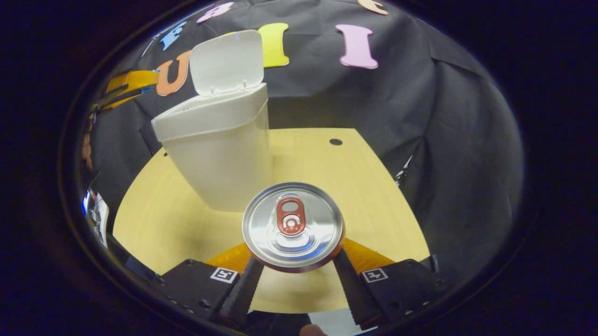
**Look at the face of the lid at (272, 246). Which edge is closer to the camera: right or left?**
right

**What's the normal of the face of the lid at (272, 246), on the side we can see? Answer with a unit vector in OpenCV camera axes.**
[-0.08, -0.50, -0.86]

